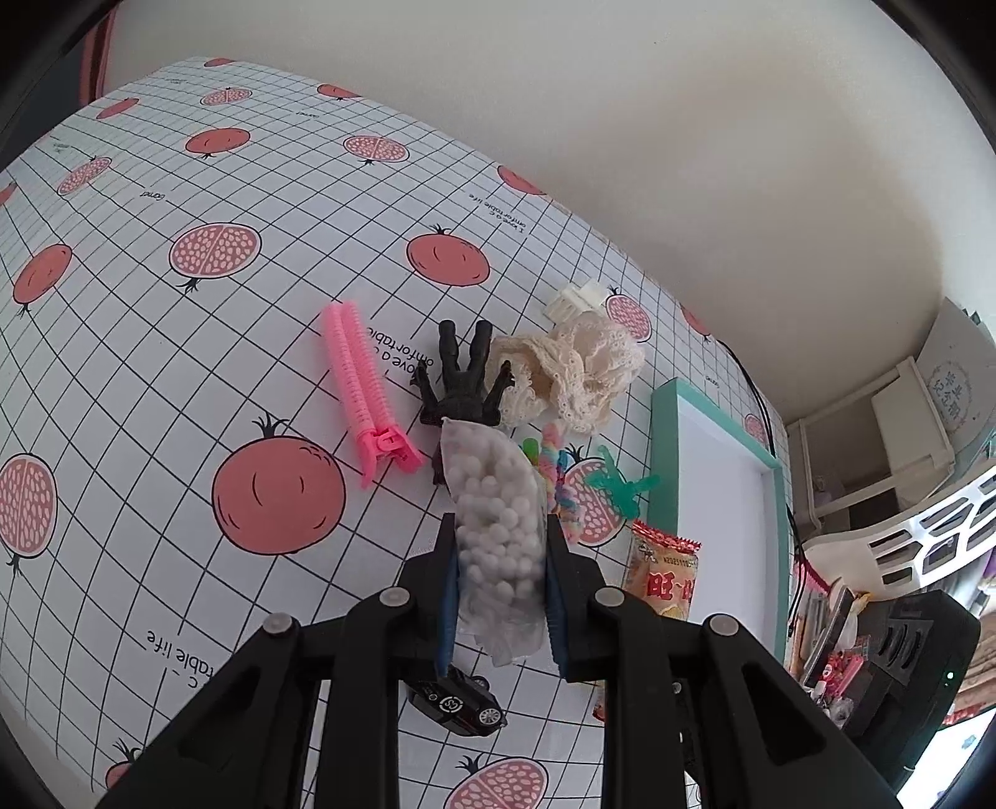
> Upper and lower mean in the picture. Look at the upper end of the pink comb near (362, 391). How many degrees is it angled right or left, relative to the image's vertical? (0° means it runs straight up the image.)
left by 18 degrees
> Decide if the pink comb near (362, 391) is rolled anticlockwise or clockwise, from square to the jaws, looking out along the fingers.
anticlockwise
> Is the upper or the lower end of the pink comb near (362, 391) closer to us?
lower
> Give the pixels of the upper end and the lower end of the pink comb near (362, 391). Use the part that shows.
(335, 301) and (393, 480)
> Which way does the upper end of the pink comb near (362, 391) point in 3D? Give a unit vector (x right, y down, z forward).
(-0.40, -0.88, 0.26)
